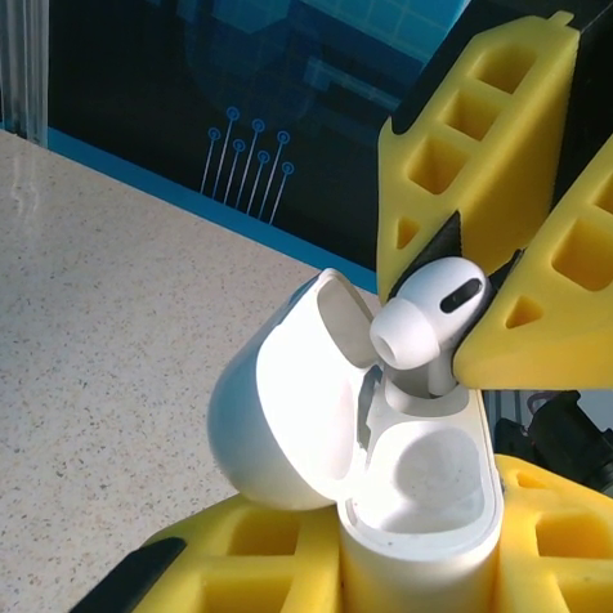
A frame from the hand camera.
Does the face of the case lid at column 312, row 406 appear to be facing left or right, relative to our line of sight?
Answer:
Right
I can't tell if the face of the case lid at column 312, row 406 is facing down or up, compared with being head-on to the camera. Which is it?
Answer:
Up
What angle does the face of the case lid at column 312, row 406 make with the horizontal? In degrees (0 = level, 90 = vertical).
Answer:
35°
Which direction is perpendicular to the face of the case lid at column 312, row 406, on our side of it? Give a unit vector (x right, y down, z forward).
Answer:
[0.75, -0.37, -0.54]
